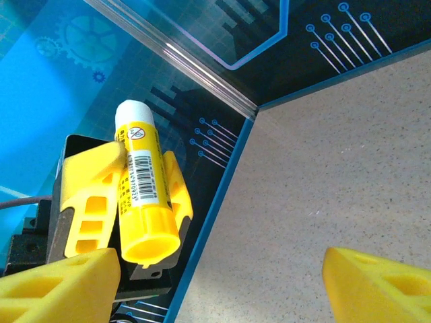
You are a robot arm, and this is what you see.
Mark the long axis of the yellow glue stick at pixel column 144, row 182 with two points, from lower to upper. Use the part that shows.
column 149, row 266 and column 138, row 99
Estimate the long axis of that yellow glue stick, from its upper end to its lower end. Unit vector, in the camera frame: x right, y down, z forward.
(0.22, 0.76, -0.61)
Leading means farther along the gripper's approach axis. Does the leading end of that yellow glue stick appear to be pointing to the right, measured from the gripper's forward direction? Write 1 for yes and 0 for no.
0
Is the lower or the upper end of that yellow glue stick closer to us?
the lower end
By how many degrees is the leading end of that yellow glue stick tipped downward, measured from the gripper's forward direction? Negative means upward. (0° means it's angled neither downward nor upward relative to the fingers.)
-26
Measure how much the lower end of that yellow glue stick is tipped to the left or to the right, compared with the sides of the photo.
4 degrees to the right
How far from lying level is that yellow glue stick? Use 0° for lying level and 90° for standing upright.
17 degrees
